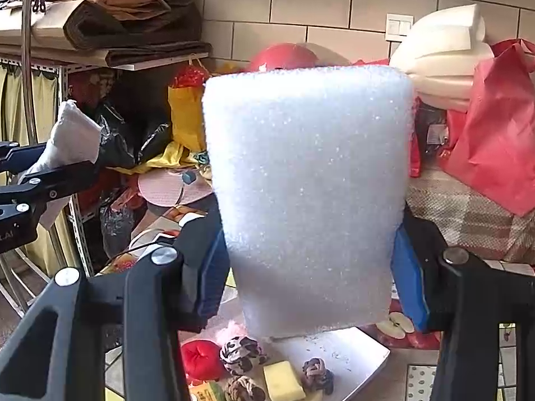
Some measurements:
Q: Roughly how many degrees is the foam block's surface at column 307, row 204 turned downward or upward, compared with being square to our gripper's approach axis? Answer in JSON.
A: {"direction": "down", "degrees": 1}
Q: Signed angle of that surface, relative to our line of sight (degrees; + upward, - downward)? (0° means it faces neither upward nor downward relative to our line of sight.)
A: -33
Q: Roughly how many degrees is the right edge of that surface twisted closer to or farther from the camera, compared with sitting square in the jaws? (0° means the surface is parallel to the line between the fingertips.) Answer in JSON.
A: {"direction": "farther", "degrees": 6}
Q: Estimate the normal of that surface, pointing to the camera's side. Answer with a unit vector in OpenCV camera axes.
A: (0.00, 0.53, -0.85)
